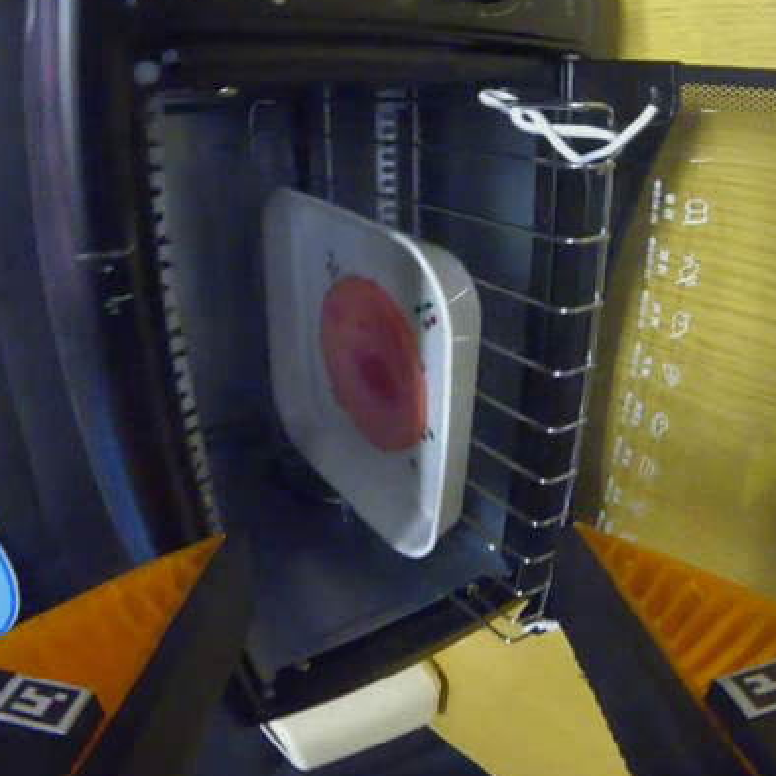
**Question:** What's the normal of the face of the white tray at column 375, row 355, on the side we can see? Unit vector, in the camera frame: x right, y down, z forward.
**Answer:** x=-0.84, y=0.24, z=-0.49

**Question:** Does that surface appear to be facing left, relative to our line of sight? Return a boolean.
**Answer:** True

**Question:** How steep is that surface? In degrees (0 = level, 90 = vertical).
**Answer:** 6 degrees.

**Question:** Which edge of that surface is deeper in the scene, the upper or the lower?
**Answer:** Lower.

